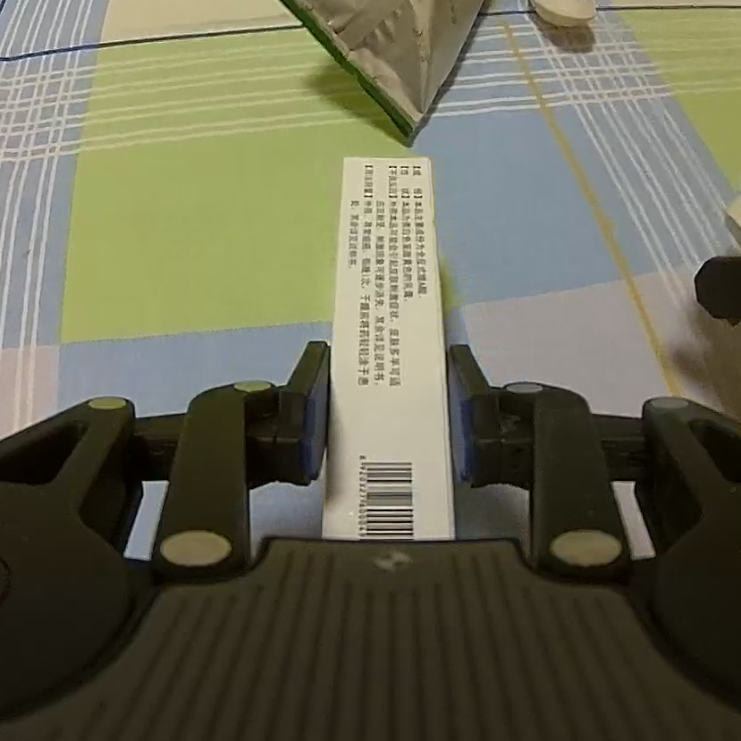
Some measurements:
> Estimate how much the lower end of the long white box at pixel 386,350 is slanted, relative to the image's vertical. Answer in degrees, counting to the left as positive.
-2
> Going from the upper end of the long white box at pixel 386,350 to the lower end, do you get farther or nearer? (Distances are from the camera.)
Nearer
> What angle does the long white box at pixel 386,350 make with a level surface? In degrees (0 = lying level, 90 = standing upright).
4°
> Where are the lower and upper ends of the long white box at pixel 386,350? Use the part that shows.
393,541 and 379,157
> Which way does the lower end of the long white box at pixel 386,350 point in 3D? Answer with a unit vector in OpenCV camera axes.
x=0.02, y=0.89, z=-0.45
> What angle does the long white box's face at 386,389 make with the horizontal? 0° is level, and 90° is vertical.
5°
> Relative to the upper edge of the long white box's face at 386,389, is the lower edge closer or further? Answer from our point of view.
Closer
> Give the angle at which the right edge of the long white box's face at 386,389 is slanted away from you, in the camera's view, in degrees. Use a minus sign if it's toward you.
0
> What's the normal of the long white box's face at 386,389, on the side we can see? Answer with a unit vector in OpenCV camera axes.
x=-0.01, y=-0.45, z=-0.90
